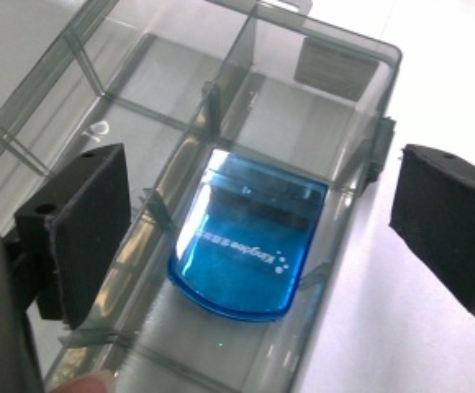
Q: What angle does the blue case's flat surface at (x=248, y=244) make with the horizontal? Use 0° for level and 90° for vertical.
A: 4°
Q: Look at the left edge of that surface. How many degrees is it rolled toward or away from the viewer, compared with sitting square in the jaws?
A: 1° toward
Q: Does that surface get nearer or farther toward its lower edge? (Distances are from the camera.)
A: nearer
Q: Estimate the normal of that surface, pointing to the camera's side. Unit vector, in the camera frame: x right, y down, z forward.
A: [0.01, -0.43, -0.90]
